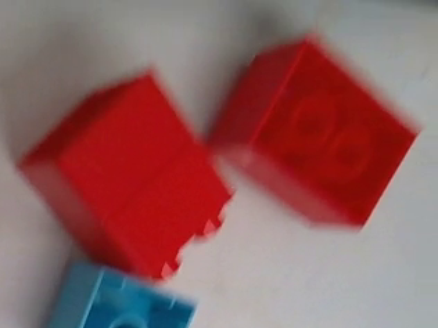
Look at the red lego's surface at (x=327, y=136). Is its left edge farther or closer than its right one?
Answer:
closer
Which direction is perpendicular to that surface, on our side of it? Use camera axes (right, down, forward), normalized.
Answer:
[0.56, 0.03, -0.83]
